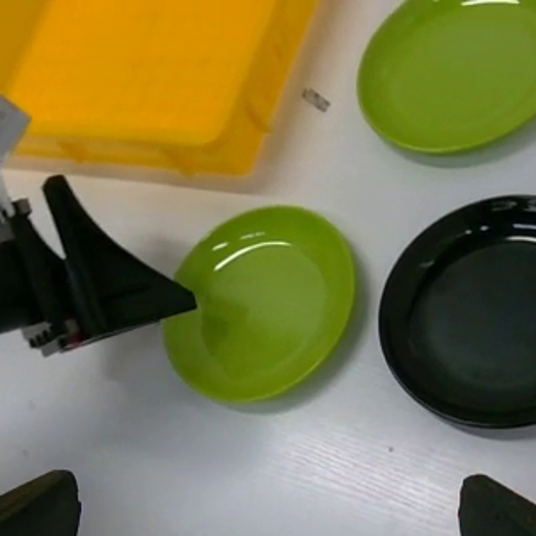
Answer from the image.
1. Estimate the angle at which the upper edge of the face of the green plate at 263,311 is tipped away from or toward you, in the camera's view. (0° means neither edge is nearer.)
26° away
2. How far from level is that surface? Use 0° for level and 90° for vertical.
0°
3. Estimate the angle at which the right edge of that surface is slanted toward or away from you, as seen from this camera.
28° toward
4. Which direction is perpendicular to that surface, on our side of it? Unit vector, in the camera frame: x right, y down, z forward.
[-0.42, -0.44, -0.79]
